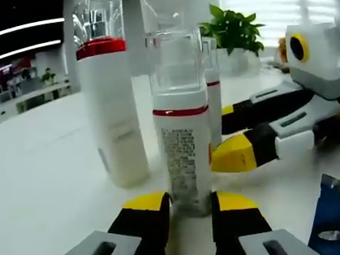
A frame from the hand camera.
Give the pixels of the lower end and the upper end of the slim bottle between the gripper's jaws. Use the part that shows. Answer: 192,217 and 173,28
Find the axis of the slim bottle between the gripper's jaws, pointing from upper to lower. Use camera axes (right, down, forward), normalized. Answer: (0.12, 0.92, 0.38)
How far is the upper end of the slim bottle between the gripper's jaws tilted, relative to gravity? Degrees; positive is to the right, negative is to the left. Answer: 0
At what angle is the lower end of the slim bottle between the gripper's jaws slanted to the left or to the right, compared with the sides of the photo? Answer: to the right by 6 deg
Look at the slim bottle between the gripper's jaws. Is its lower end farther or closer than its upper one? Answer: farther
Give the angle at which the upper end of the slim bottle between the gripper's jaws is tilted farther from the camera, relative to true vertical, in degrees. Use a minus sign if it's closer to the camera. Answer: 1
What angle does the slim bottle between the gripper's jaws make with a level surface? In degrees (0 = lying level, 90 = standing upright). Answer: 89 deg
